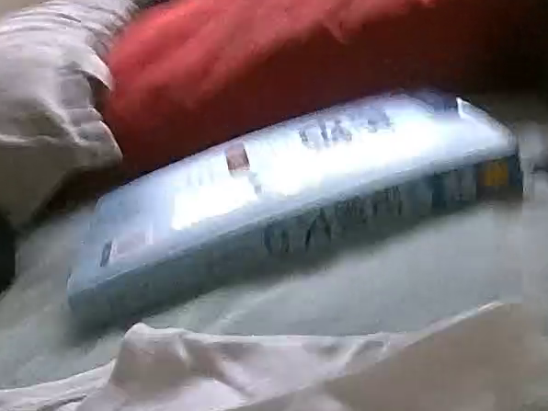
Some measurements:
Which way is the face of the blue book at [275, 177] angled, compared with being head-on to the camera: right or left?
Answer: left
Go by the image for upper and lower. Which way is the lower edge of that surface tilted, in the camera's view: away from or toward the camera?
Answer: toward
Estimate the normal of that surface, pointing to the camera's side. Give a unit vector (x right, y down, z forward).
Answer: (-0.33, -0.88, -0.35)
